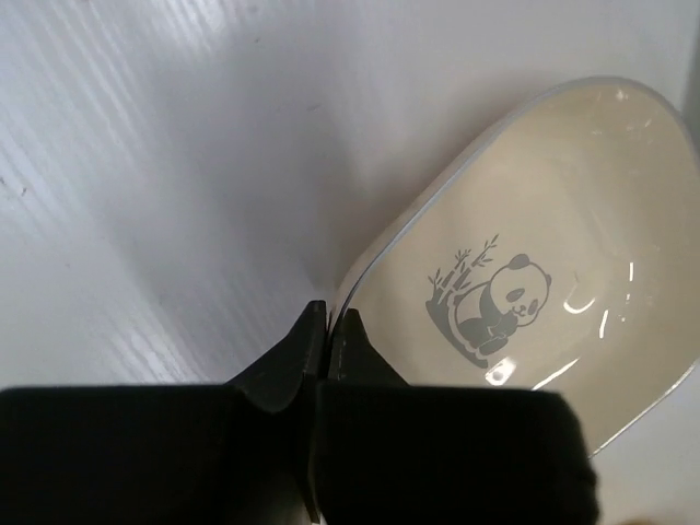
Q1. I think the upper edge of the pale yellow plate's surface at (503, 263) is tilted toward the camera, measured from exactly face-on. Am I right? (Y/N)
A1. Y

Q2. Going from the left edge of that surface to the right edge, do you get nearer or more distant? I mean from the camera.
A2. More distant

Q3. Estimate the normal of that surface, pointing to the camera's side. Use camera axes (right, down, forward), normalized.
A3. [0.21, 0.38, -0.90]

